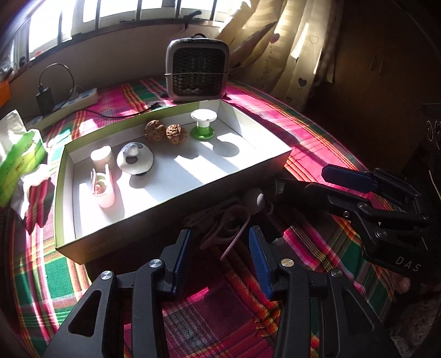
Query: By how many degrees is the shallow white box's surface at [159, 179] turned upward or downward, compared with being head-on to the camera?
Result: 42° upward
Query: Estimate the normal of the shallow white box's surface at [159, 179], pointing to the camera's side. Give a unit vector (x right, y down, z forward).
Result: [0.14, -0.67, -0.73]
